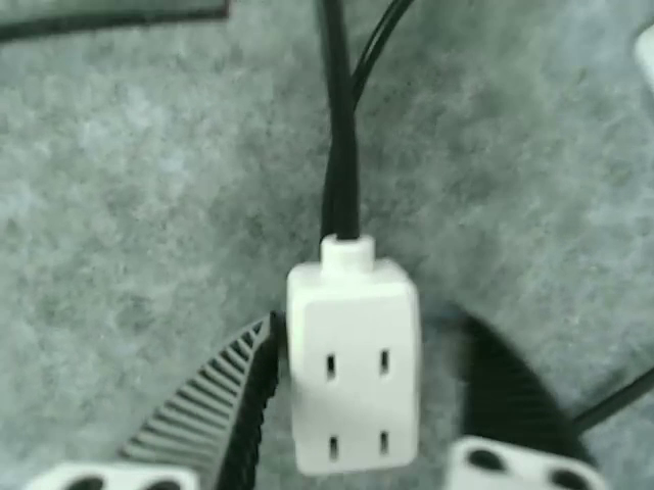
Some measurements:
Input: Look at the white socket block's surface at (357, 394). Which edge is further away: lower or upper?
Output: Lower
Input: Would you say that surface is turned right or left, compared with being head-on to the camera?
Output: Right
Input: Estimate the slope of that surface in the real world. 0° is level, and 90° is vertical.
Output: 2 deg
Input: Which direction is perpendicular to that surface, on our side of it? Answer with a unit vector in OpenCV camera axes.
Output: [0.08, 0.22, -0.97]
